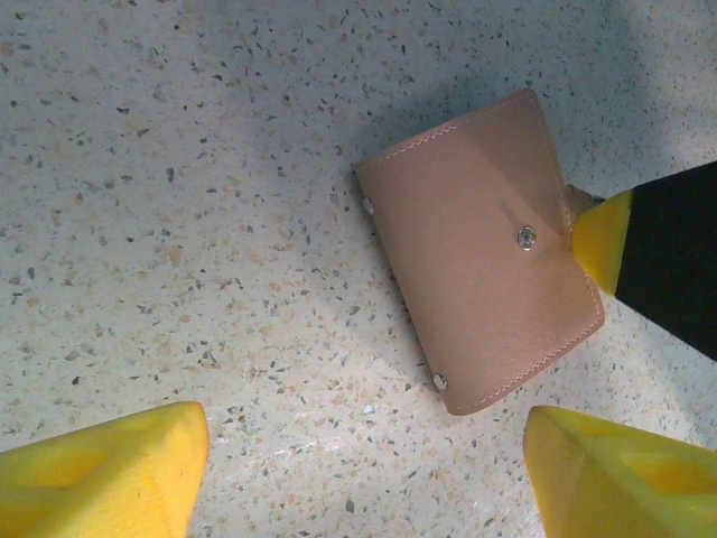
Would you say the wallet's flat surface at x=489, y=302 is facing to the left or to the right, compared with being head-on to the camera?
right
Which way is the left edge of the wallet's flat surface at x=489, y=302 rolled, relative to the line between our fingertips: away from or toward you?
toward
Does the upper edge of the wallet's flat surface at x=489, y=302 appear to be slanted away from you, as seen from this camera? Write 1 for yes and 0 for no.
0
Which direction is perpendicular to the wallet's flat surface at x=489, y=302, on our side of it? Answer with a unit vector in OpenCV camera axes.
[0.27, 0.13, -0.95]
